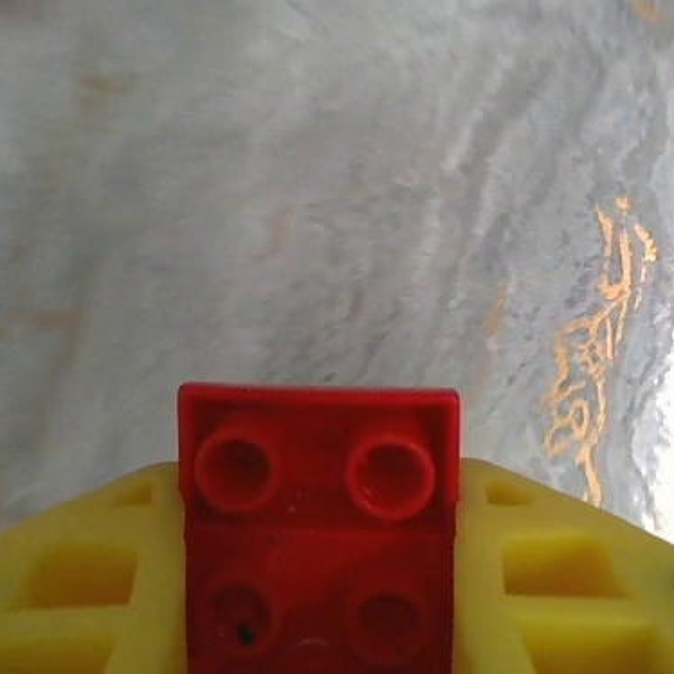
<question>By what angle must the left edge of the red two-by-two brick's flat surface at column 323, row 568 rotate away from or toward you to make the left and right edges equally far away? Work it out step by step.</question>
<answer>Normal (right, down, forward): x=-0.03, y=0.03, z=-1.00
Result: Turn it toward me by 3 deg.</answer>
